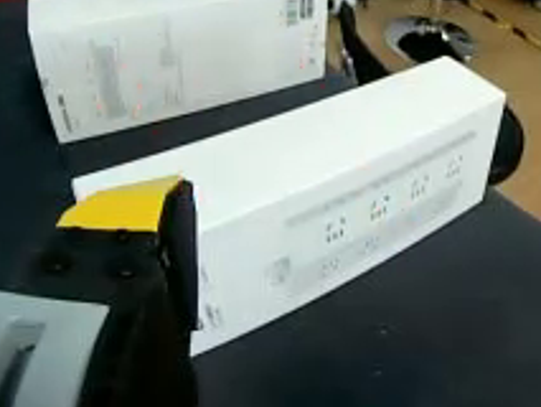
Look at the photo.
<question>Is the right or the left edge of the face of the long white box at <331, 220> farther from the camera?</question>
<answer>Right.</answer>
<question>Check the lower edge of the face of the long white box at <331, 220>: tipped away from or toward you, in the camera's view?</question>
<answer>Away.</answer>
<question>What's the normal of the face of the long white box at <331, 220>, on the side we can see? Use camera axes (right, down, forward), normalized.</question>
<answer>[0.48, 0.61, -0.63]</answer>
